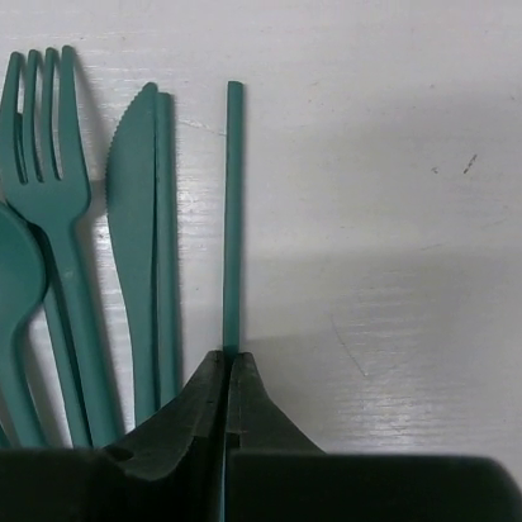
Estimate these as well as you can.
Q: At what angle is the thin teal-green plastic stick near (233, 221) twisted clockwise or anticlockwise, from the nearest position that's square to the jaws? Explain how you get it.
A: Ends: upper (236, 81); lower (230, 351)
Axis, lower to upper (right, down, forward): [0.03, -0.99, -0.11]
Fingers: [-0.01, -0.71, 0.70]
Result: 2° clockwise
